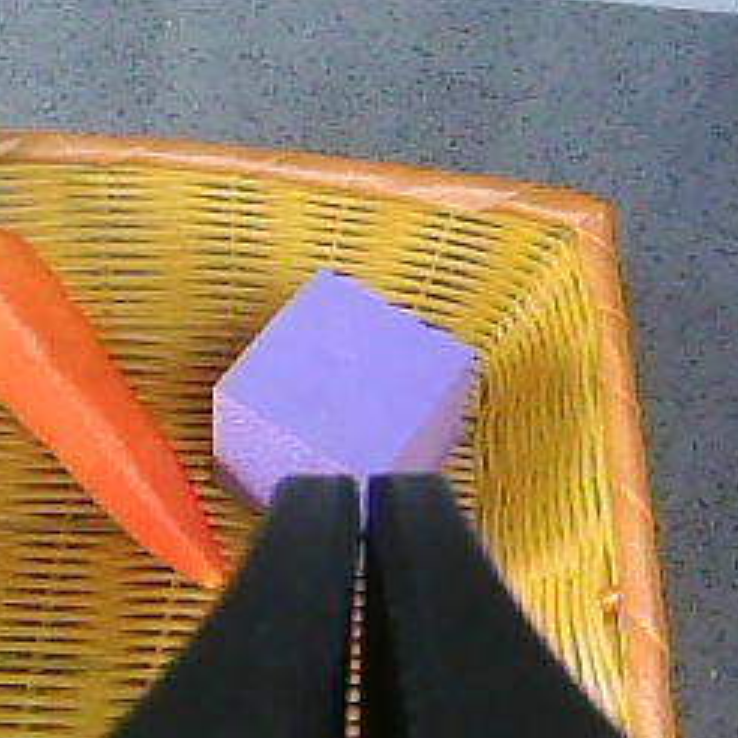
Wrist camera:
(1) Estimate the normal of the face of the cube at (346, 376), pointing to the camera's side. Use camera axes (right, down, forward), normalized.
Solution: x=0.09, y=-0.55, z=-0.83
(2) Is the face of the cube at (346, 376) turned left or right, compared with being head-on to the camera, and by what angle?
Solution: right by 5 deg
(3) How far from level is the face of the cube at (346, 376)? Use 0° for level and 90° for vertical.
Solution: 3 deg
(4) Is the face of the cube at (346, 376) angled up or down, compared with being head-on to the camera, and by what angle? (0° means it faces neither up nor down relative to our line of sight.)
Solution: up by 33 deg
